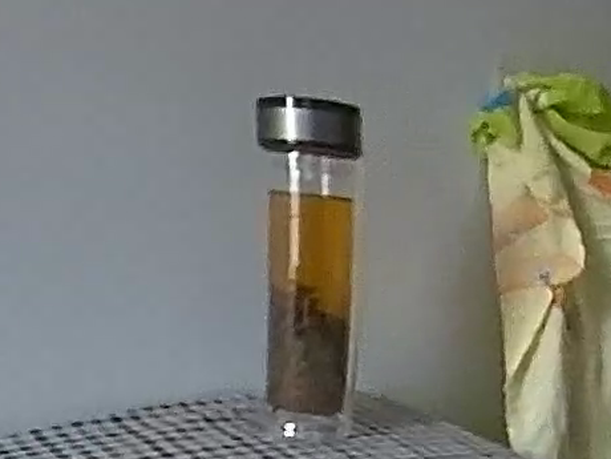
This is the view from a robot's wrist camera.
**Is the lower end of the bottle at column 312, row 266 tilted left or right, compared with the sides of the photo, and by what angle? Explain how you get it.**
Ends: lower column 303, row 437; upper column 311, row 96
Result: Left by 1°.

